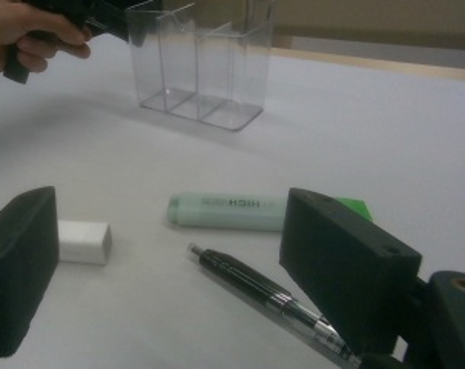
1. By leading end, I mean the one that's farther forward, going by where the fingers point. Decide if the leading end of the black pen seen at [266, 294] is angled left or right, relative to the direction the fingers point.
left
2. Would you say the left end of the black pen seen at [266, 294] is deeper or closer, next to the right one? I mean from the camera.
deeper
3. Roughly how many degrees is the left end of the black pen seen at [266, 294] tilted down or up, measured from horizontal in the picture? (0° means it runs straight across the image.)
up by 33°
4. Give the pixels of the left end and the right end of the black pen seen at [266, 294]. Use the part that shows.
[190, 243] and [363, 358]
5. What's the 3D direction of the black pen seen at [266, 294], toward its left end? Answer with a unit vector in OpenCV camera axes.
(-0.81, -0.39, 0.44)
